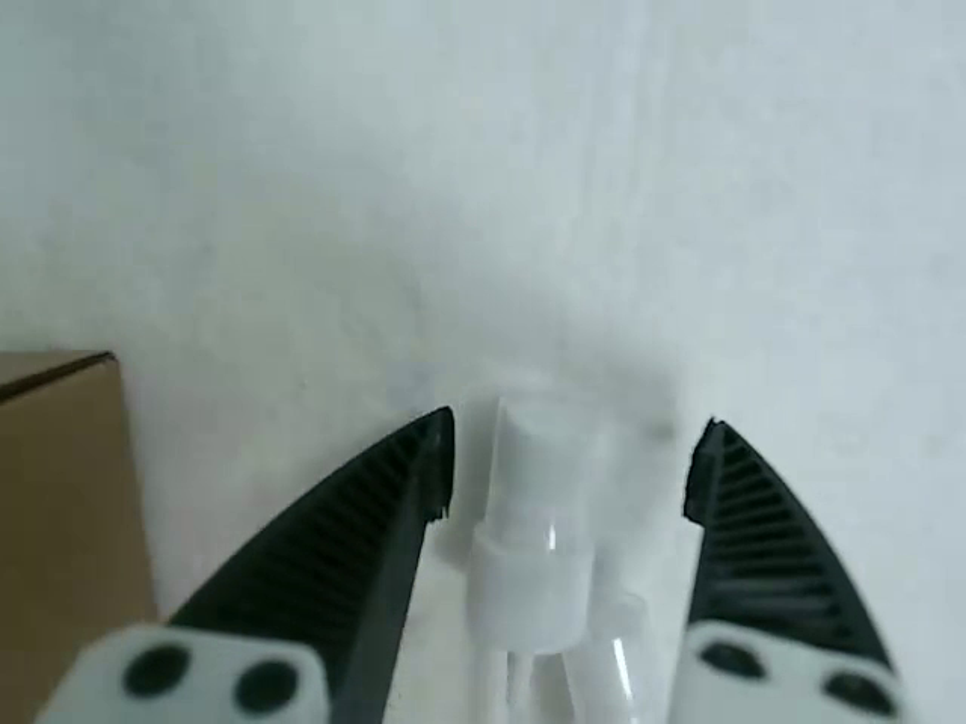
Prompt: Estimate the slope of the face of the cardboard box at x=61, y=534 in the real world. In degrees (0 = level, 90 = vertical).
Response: 84 degrees.

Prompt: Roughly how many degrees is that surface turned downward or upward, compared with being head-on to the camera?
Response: Up by 7 degrees.

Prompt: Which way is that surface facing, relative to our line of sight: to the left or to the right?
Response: Right.

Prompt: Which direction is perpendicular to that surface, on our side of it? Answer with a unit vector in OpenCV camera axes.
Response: [0.99, -0.09, 0.09]

